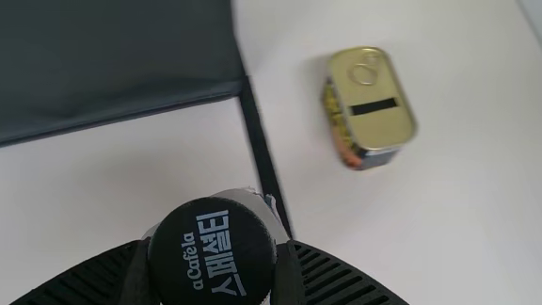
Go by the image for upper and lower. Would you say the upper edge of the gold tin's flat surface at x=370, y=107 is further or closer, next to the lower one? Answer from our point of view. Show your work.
Normal (right, down, forward): x=0.02, y=-0.46, z=-0.89
Result: Further.

